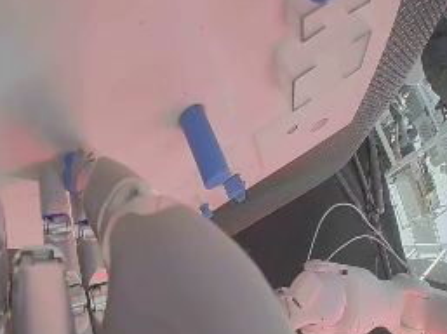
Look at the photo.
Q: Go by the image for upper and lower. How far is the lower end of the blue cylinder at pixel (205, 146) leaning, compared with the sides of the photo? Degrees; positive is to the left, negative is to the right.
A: -23
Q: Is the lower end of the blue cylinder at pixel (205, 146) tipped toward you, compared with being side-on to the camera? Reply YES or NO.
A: YES
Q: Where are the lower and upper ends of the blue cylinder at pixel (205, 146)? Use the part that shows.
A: (220, 184) and (188, 108)
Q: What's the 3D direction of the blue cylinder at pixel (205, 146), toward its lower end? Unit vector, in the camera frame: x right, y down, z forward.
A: x=0.43, y=0.82, z=-0.38
